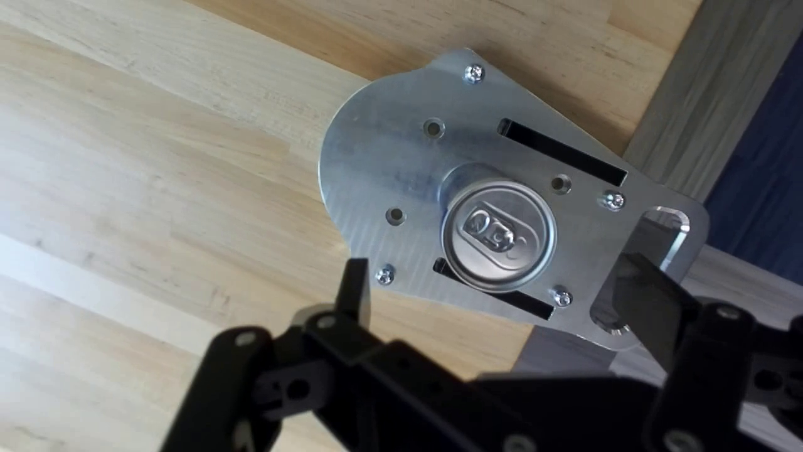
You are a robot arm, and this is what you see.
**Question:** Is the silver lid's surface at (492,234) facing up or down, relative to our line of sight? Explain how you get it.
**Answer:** Normal (right, down, forward): (0.01, 0.19, -0.98)
Result: Down.

